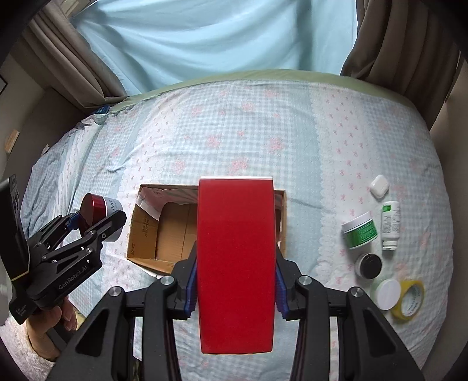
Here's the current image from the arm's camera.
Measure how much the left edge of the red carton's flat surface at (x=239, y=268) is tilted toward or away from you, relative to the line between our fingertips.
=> Away from me by 1°.
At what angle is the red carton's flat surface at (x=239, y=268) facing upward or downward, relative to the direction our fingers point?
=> Upward by 26°.
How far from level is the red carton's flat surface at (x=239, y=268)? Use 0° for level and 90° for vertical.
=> 14°.
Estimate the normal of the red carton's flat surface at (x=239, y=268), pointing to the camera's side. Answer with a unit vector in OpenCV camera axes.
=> (-0.01, -0.24, -0.97)
